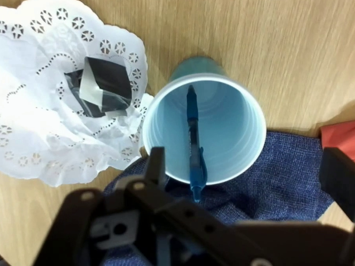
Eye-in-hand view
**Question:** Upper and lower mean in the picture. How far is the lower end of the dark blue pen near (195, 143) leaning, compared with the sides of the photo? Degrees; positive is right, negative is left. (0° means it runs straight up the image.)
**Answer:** 5

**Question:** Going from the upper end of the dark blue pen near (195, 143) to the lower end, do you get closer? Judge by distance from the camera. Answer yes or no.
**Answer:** Yes.

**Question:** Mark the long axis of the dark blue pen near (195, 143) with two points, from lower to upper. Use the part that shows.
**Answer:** (200, 201) and (189, 85)

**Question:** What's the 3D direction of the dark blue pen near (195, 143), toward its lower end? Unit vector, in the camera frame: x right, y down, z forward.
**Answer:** x=0.03, y=0.77, z=-0.64

